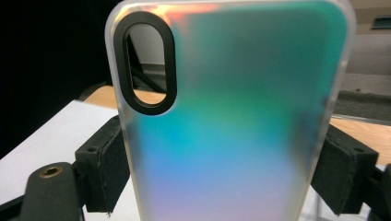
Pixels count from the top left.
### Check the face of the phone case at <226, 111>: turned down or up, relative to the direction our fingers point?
down

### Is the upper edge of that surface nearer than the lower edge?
yes

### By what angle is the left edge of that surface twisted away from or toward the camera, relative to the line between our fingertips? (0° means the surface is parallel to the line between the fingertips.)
3 degrees away from the camera

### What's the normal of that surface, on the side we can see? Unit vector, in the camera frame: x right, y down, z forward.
x=-0.04, y=0.44, z=-0.90

